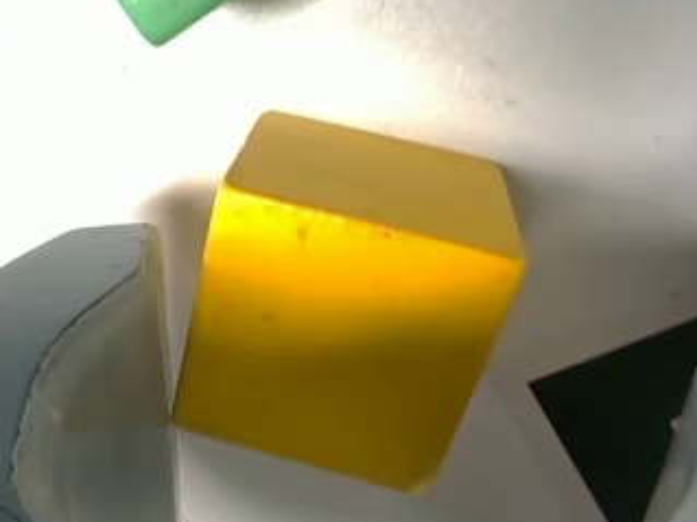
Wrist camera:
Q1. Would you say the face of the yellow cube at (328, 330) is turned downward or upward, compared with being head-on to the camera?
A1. Downward

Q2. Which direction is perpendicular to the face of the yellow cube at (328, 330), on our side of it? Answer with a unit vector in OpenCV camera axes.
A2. (-0.02, 0.33, -0.94)

